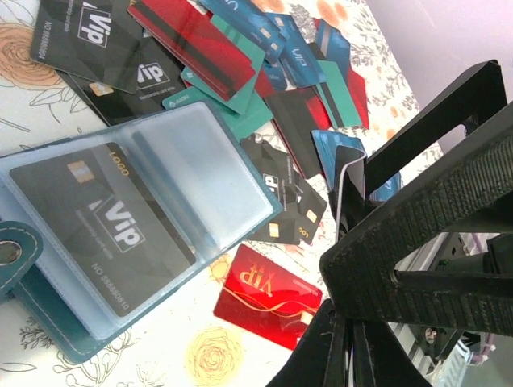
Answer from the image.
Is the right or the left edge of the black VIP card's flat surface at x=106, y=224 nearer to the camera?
the left edge
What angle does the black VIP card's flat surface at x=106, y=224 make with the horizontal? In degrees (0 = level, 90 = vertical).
7 degrees
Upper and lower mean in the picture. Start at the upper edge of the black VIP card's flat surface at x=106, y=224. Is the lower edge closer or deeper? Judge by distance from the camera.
closer
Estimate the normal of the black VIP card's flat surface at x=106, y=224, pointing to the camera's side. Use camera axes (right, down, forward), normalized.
(0.63, -0.37, -0.68)
